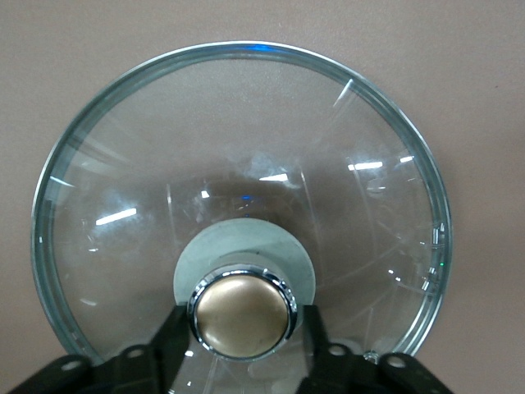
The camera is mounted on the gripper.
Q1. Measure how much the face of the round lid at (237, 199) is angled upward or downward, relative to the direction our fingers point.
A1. 6 deg down.

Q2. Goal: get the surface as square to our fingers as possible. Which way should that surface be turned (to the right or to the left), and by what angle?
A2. Turn it 2 deg left.

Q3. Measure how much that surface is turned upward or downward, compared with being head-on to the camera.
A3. 11 deg down.

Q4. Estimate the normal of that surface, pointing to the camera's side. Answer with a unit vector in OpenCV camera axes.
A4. [0.02, 0.18, -0.98]

